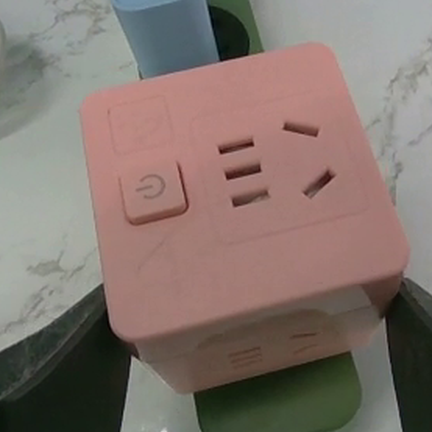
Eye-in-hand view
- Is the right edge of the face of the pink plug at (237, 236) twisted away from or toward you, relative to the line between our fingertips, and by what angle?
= Toward by 2 degrees.
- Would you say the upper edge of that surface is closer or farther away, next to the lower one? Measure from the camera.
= Farther away.
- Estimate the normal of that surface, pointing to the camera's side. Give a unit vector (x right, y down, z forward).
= [-0.11, -0.34, -0.93]
